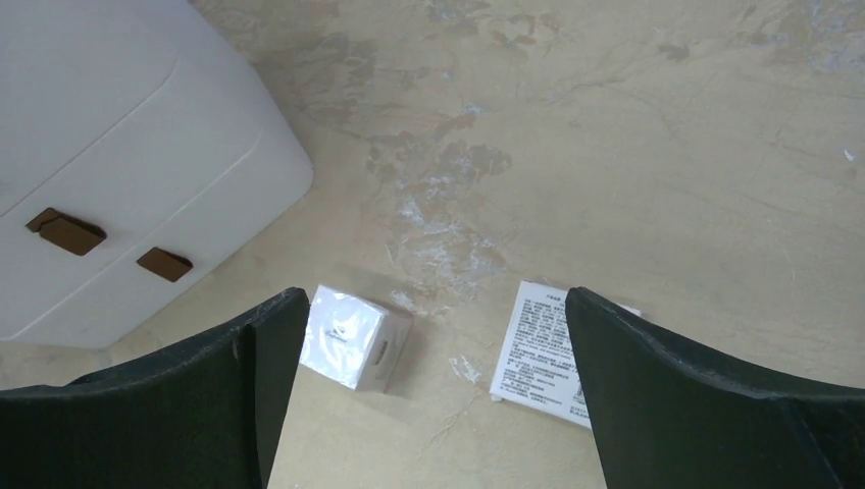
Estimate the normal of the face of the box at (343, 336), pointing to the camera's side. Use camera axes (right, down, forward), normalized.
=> (-0.31, -0.32, -0.90)
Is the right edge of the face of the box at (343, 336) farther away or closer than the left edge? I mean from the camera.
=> closer
